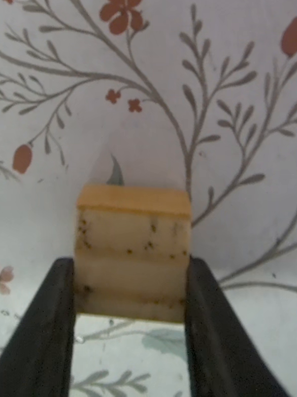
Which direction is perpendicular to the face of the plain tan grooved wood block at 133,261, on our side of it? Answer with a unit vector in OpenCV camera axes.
x=-0.01, y=0.34, z=-0.94
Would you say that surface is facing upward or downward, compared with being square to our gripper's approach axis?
Up
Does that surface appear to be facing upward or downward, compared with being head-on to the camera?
Down
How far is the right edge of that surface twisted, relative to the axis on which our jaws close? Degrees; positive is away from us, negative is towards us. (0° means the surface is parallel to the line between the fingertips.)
-4
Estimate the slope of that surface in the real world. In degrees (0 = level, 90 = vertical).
4 degrees
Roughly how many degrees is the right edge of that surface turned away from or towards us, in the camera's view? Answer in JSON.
{"direction": "towards", "degrees": 3}
